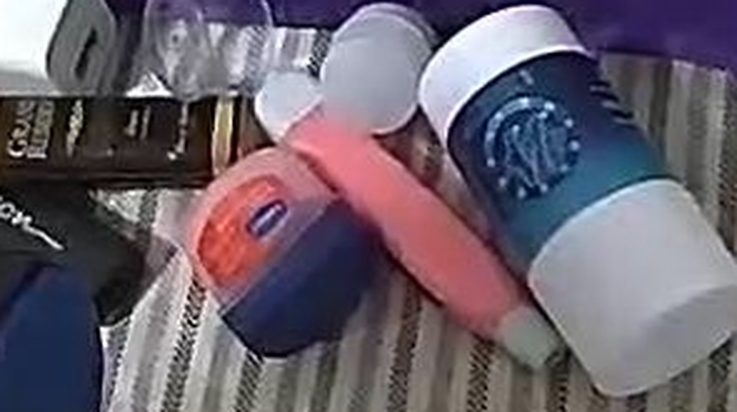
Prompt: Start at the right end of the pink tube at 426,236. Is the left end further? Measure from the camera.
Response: Yes.

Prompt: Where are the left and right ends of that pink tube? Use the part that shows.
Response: 302,109 and 553,360

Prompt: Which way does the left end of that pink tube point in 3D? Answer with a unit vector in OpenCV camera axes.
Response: (-0.64, -0.66, 0.40)

